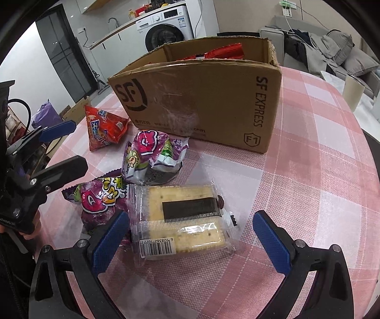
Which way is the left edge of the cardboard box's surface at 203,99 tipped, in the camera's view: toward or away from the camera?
Away from the camera.
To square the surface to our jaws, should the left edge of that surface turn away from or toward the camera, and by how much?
Turn it toward the camera by 25 degrees.
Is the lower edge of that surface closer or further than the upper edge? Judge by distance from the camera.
Further.
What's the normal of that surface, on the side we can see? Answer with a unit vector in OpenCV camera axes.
[-0.43, 0.77, -0.47]
